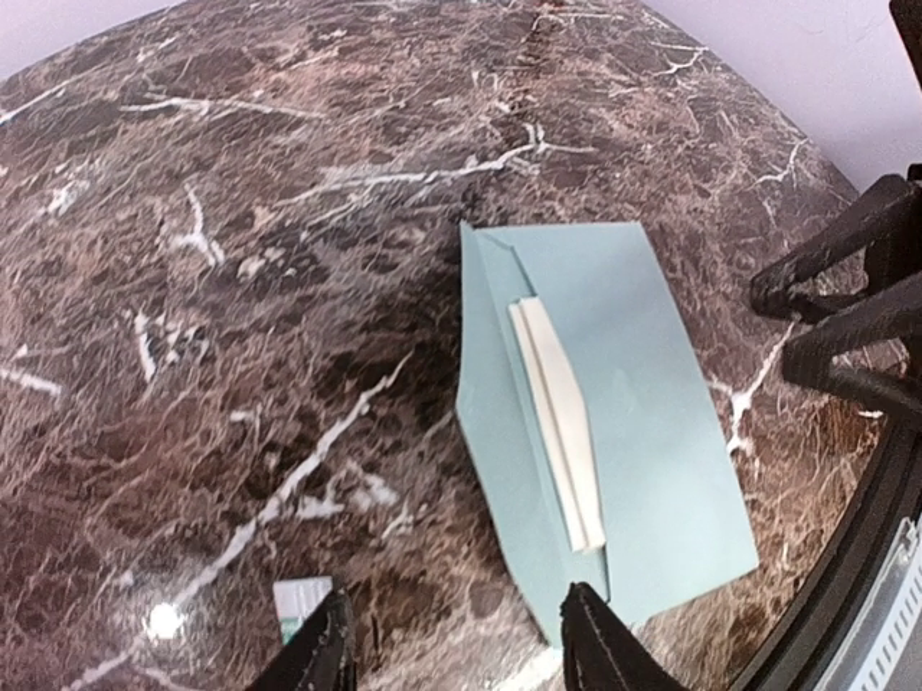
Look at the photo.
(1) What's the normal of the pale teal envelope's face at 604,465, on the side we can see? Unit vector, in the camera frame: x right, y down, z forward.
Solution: x=0.17, y=-0.41, z=-0.90
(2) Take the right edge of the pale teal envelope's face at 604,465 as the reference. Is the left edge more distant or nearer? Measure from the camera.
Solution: nearer
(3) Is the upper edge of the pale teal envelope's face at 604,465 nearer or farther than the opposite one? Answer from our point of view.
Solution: farther
